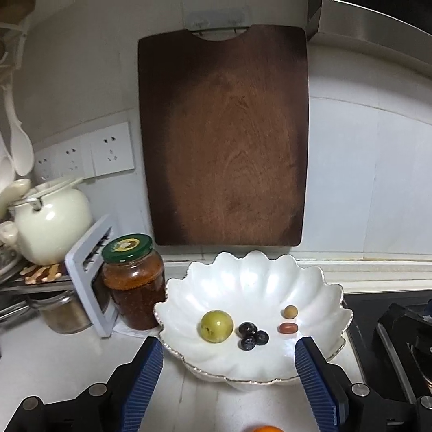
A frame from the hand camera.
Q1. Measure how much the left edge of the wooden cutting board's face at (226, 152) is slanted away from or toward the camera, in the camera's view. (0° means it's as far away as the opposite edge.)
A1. 4 degrees away

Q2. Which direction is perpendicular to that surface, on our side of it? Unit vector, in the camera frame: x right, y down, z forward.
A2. [-0.11, 0.33, -0.94]

